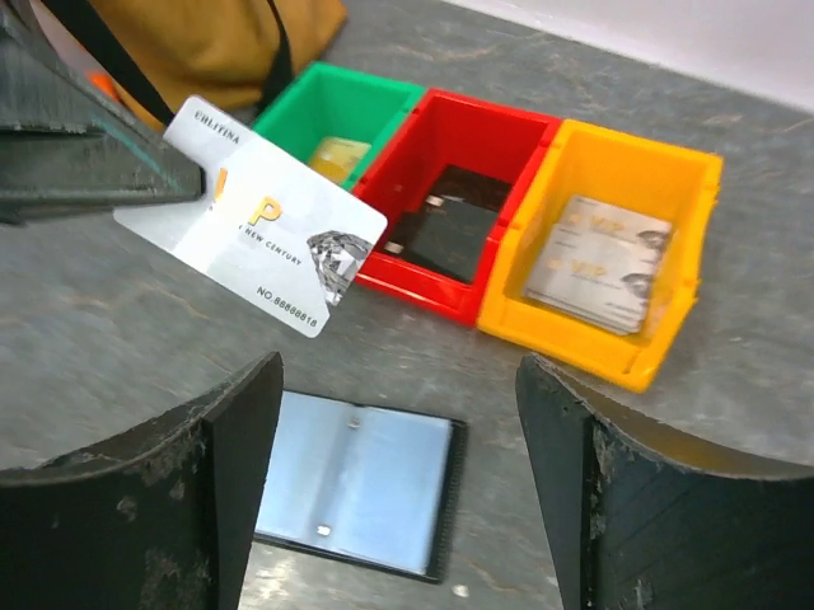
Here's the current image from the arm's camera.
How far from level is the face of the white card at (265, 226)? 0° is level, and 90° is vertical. 35 degrees
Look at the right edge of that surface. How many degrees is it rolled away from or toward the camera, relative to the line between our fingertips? 3 degrees away
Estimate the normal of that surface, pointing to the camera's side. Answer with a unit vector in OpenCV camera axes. x=0.06, y=0.02, z=-1.00
